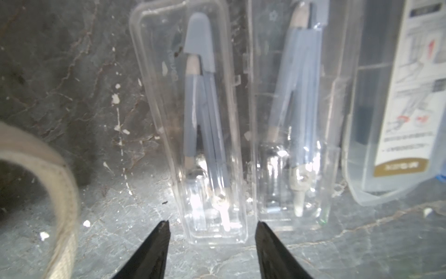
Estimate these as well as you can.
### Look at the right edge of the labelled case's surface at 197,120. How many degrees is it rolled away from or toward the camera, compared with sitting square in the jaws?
4 deg toward the camera

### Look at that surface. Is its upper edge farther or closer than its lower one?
closer

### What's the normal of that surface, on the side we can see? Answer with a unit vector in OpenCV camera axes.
x=-0.03, y=0.36, z=-0.93

